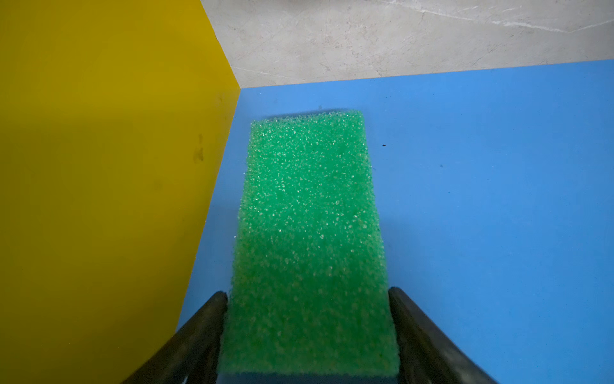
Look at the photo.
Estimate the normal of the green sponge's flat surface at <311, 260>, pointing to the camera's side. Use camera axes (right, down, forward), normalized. (-0.08, -0.44, -0.89)
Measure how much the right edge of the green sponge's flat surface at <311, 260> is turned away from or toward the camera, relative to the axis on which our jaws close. toward the camera by 5°
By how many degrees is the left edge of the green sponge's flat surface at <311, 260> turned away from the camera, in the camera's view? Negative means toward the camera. 4
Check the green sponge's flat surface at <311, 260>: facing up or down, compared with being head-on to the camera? up
